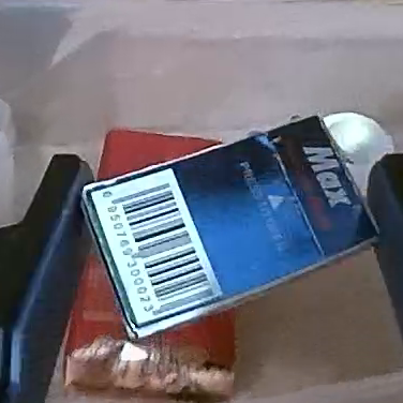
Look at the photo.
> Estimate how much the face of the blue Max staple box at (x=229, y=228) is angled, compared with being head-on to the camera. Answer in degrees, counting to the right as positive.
7
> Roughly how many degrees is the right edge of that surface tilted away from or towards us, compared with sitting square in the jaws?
6° away from us
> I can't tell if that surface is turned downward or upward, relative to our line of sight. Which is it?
upward
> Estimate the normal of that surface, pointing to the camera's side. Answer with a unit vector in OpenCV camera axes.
(0.08, -0.34, -0.94)
